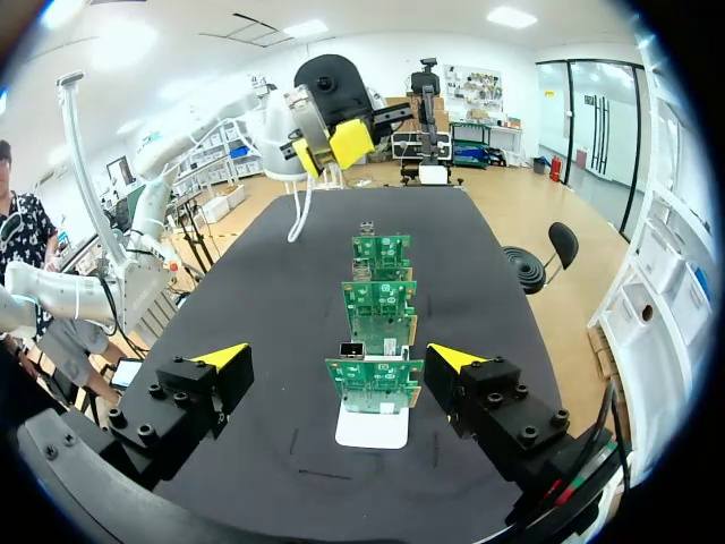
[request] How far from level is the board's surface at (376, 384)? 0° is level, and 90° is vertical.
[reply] 90°
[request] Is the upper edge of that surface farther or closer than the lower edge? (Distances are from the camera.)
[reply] closer
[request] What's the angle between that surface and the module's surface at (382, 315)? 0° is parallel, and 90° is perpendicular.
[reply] 2°
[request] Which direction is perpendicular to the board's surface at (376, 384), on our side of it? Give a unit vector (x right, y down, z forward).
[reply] (-0.09, 0.64, -0.77)
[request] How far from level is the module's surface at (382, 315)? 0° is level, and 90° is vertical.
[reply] 90°
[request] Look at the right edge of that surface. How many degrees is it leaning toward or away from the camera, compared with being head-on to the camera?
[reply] toward the camera by 7°
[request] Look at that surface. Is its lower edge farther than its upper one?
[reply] yes
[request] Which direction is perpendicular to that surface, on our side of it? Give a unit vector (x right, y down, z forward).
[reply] (-0.13, 0.63, -0.76)
